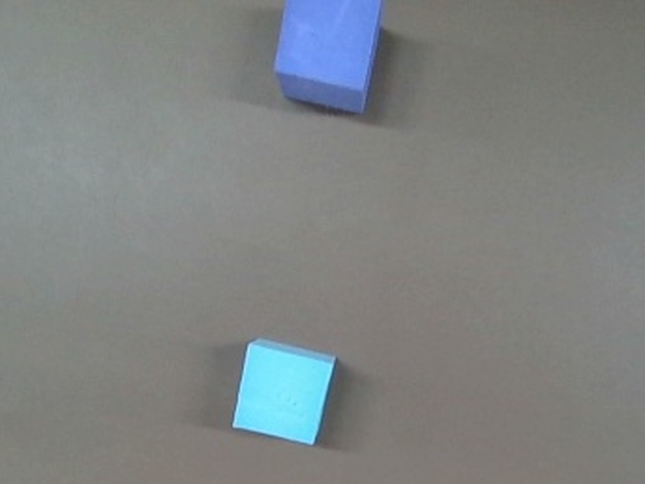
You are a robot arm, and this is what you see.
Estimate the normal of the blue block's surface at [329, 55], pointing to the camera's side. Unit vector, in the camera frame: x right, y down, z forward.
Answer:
(-0.04, -0.06, -1.00)
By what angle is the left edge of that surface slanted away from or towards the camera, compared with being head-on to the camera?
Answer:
2 degrees away
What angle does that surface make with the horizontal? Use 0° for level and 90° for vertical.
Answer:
1 degree
